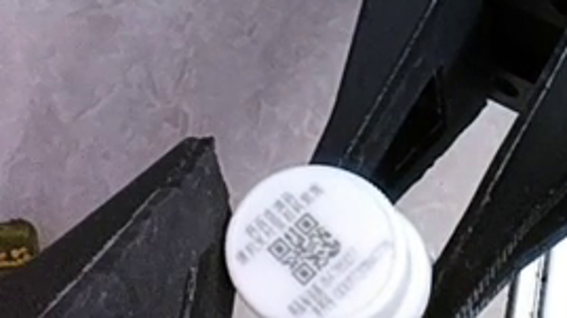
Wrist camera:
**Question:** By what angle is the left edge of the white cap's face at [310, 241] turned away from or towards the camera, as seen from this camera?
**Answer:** 14 deg away from the camera

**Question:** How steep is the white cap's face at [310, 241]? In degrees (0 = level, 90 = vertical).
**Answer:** 18 deg

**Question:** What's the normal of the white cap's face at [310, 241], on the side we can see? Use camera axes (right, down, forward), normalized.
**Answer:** [-0.28, -0.12, -0.95]

